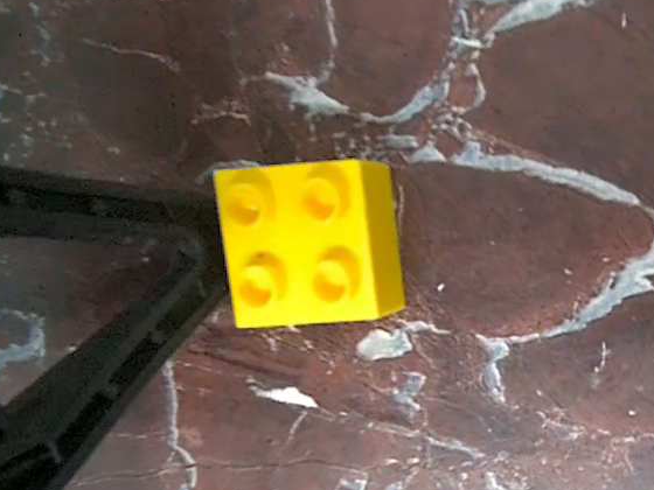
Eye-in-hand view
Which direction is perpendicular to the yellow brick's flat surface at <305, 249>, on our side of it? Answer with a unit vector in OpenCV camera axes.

x=-0.29, y=0.07, z=-0.96

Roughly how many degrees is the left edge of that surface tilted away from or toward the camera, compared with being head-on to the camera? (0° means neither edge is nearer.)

Away by 18°.

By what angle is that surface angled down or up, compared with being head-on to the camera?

Down by 5°.

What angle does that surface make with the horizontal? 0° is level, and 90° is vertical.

7°.

